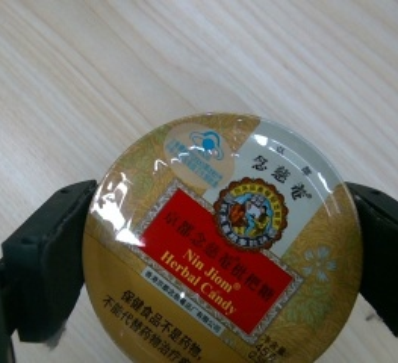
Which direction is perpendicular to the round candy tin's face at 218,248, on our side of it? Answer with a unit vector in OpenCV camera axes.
[0.03, 0.00, -1.00]
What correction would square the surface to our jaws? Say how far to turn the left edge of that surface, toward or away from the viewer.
turn it toward the viewer by 1 degree
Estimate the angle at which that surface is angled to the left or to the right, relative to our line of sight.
to the right by 5 degrees
